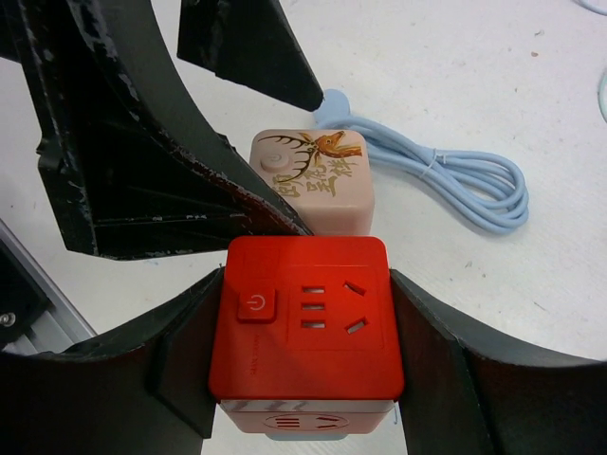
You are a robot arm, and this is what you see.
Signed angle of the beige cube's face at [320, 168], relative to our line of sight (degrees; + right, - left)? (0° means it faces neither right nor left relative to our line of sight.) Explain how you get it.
Normal (right, down, forward): [0.01, -0.61, -0.79]
Result: 4
